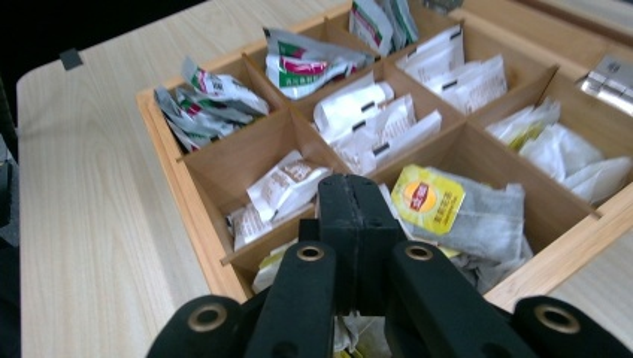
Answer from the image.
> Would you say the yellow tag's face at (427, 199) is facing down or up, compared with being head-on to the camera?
up
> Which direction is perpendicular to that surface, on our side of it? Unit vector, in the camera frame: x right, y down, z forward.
[-0.11, -0.29, -0.95]
